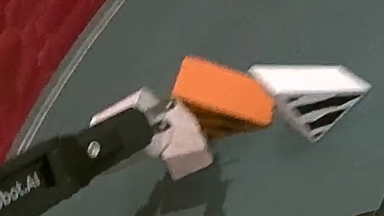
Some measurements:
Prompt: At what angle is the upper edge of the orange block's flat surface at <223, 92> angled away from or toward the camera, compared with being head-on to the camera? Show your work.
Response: Normal (right, down, forward): [0.12, -0.54, -0.83]
Result: 35° away from the camera

